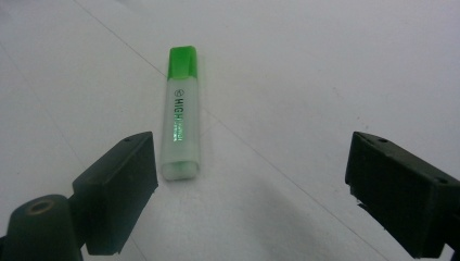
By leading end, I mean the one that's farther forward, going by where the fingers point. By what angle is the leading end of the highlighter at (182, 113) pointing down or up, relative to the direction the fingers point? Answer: up by 39°
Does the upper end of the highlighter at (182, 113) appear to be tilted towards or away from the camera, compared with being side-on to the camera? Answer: away from the camera
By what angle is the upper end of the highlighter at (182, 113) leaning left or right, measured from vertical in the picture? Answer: right by 2°
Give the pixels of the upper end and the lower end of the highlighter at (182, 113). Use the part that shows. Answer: (184, 45) and (179, 179)
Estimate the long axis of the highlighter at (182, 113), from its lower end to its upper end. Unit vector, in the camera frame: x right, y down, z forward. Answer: (-0.08, -0.84, 0.54)
